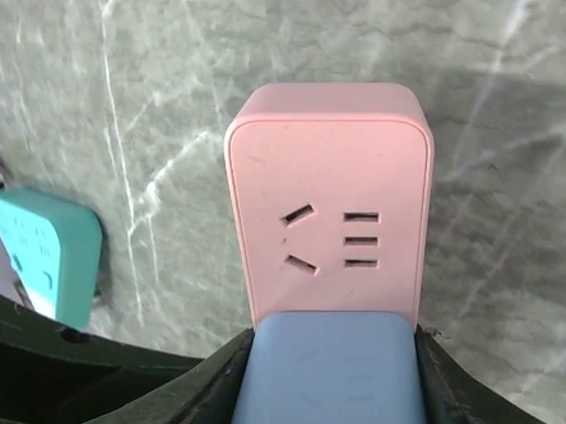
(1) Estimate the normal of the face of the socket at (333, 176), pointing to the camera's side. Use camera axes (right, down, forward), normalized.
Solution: (-0.13, 0.49, -0.86)
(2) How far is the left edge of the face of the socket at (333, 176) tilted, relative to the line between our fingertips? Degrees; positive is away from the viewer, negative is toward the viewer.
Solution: 0
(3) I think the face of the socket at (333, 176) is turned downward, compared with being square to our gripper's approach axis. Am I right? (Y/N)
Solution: N
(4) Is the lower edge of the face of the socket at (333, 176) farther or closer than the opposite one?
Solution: Farther.
